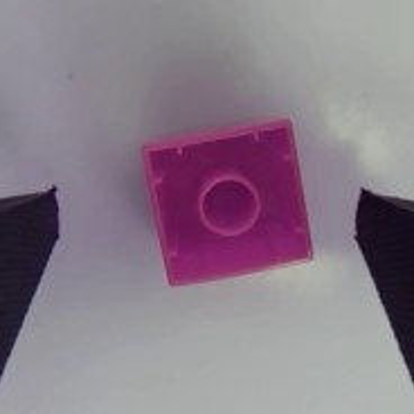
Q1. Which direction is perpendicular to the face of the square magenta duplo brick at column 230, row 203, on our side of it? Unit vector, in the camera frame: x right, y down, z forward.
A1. [-0.04, 0.22, -0.97]

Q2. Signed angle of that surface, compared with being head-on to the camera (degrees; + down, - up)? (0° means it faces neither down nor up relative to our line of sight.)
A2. 12

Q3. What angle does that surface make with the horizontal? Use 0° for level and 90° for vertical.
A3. 3°.

